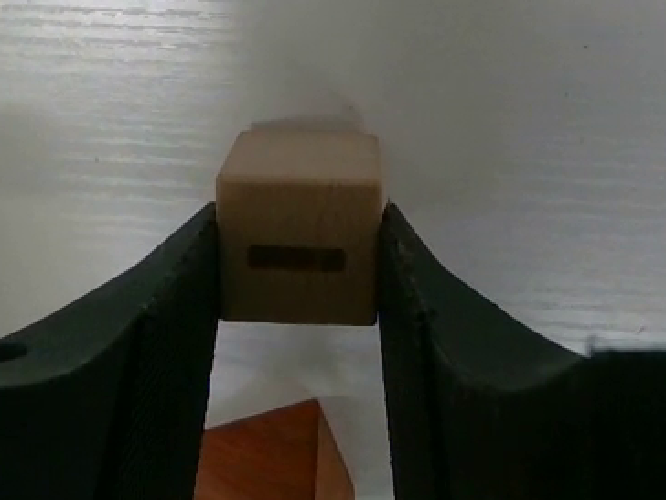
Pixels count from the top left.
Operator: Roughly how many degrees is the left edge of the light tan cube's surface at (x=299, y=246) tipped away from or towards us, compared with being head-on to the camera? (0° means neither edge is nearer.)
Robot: away from us by 7 deg
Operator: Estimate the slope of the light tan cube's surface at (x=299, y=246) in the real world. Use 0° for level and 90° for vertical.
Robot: 4 deg
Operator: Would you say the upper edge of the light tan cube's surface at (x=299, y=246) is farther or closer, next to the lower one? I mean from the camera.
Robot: closer
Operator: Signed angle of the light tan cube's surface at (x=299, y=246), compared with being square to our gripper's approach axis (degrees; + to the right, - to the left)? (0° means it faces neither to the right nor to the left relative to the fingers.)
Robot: -5
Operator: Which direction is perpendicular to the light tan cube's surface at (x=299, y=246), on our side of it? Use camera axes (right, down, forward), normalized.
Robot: [-0.07, 0.37, -0.93]
